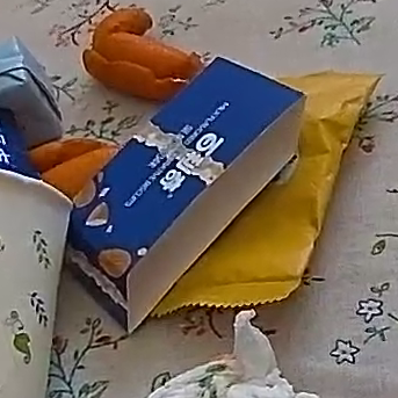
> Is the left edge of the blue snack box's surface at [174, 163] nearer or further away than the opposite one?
Further away.
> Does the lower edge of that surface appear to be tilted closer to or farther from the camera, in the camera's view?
Closer to the camera.
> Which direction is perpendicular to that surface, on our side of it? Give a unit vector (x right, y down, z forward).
[-0.47, -0.58, -0.67]
